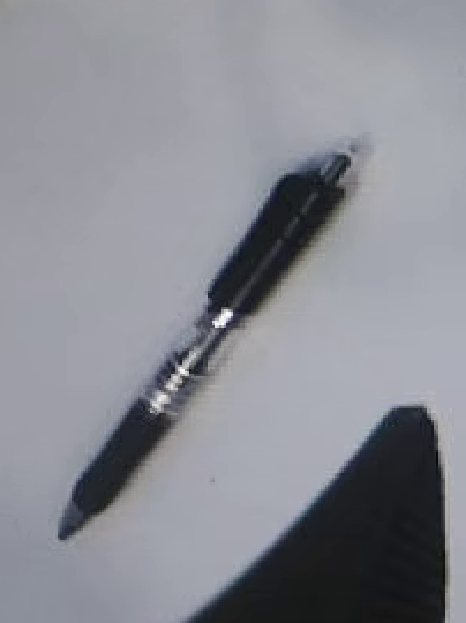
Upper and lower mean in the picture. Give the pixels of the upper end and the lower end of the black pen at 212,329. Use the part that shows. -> 345,142 and 62,539
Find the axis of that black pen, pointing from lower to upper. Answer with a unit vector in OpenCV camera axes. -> (0.48, -0.71, -0.51)
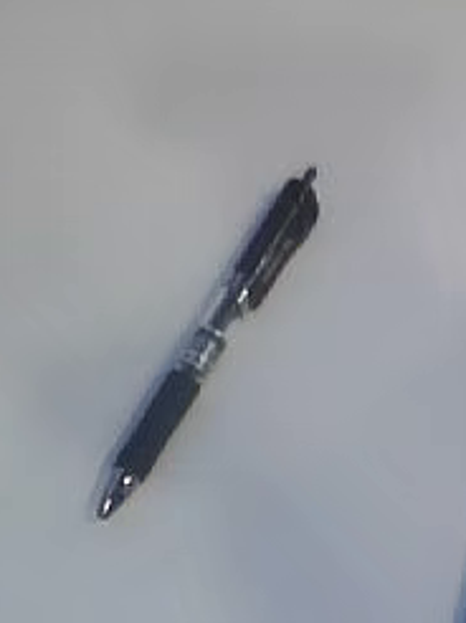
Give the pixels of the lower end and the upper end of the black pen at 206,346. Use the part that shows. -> 96,515 and 319,171
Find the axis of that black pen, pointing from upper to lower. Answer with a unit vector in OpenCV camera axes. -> (-0.49, 0.75, -0.45)
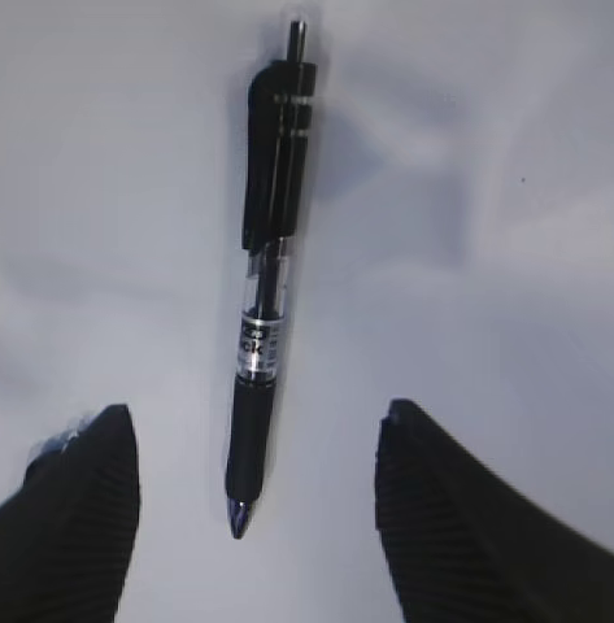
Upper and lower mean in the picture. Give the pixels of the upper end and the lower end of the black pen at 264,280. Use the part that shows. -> 289,20 and 240,538
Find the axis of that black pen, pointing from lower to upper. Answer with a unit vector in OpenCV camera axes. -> (0.11, -0.93, -0.34)
